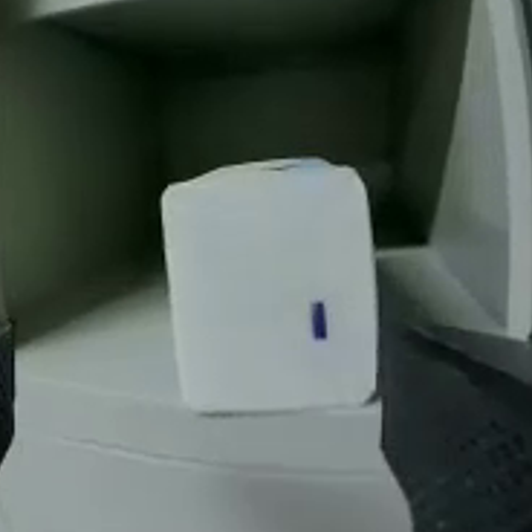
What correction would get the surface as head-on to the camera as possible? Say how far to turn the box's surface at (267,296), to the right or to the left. turn it 2° right
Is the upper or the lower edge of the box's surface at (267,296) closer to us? upper
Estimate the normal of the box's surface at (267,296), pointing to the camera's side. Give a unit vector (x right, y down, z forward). x=-0.03, y=0.26, z=-0.97
